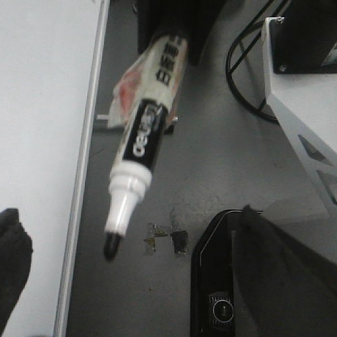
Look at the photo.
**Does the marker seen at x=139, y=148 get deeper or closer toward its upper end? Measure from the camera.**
Deeper

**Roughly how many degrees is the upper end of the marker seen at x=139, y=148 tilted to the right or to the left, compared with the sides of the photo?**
17° right

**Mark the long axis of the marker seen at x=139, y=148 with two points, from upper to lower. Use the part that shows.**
x=173, y=35 and x=106, y=259

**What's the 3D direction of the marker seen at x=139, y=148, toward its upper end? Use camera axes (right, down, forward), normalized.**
x=0.21, y=-0.87, z=0.45

